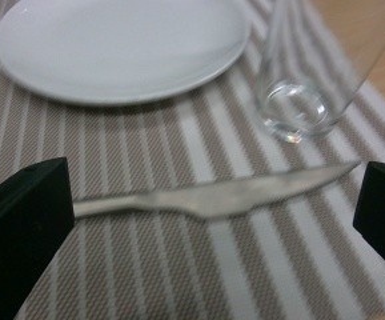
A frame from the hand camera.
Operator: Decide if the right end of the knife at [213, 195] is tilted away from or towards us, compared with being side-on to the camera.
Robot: away from us
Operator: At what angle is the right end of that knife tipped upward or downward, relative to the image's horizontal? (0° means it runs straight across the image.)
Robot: 7 deg upward
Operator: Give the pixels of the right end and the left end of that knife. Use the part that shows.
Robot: [362, 177] and [74, 211]
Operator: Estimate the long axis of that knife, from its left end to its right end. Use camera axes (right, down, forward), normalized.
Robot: [0.99, -0.11, 0.12]
